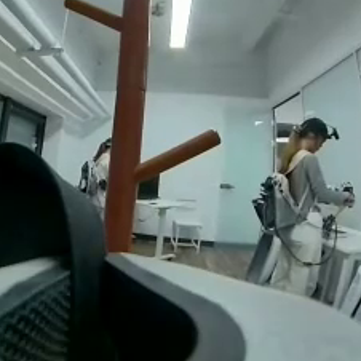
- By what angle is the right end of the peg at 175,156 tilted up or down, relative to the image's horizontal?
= 27° up
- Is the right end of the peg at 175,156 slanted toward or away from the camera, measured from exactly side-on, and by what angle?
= 2° toward
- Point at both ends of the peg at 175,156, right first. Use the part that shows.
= 218,134 and 133,177
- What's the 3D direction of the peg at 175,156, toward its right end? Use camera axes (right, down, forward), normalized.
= (0.90, -0.44, -0.05)
